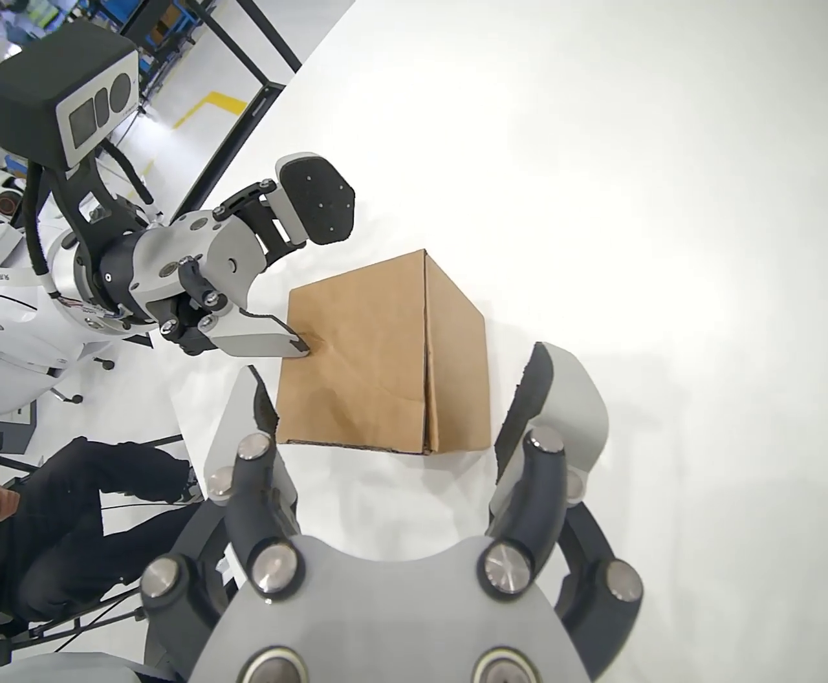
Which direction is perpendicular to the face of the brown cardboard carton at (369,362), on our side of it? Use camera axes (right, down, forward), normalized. x=-0.44, y=-0.23, z=-0.87
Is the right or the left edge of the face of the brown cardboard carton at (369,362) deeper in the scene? Left.
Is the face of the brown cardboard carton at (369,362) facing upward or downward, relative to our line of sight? Up.
